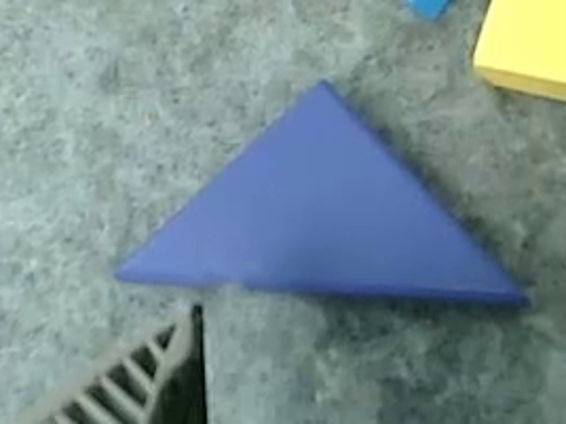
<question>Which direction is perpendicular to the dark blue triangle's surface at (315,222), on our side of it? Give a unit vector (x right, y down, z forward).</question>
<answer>(-0.34, -0.19, -0.92)</answer>
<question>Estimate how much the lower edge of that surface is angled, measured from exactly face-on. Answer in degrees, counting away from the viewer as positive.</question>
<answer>-11</answer>
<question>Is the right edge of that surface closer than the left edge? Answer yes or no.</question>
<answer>Yes.</answer>
